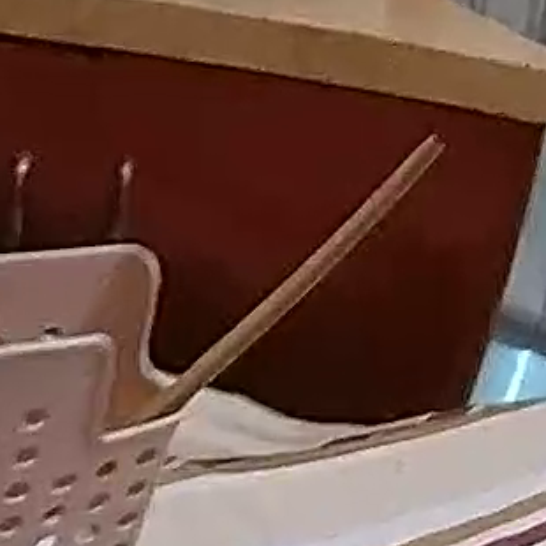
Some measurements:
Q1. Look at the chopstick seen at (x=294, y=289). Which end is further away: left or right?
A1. Left

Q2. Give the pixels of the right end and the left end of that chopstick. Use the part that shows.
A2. (x=441, y=140) and (x=136, y=429)

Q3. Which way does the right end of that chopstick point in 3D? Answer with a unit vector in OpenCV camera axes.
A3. [0.74, -0.66, -0.16]

